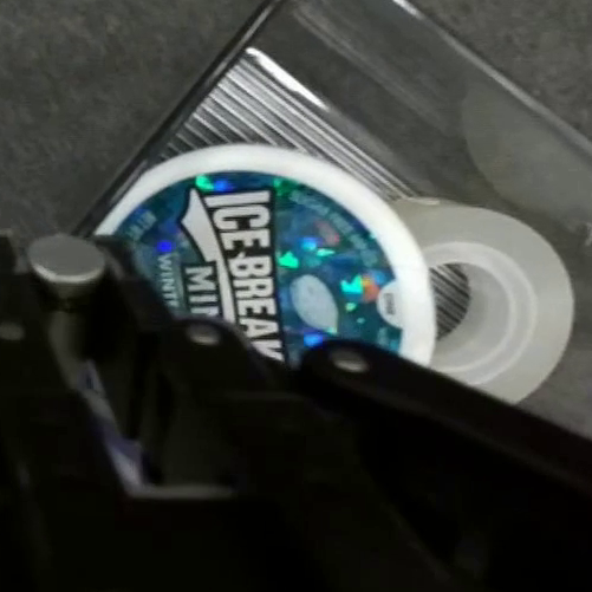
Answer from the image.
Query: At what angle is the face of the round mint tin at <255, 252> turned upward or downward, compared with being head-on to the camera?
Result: 8 degrees downward
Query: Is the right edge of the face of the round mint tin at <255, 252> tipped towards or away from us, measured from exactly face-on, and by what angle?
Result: 5 degrees away from us
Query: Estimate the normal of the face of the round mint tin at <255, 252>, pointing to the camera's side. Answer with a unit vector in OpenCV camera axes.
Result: x=0.12, y=0.18, z=-0.98
